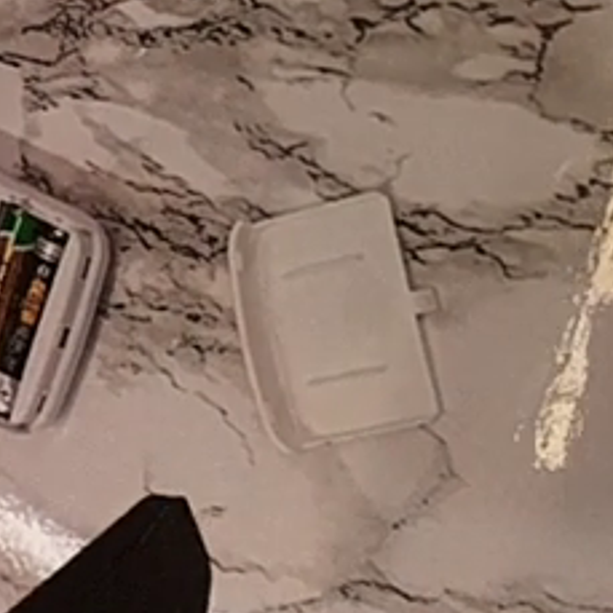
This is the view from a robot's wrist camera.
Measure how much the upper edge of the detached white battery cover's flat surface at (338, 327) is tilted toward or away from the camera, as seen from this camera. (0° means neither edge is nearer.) 0 degrees
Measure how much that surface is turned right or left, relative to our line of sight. left by 14 degrees
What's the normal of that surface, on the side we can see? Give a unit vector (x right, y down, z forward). x=-0.27, y=-0.02, z=-0.96
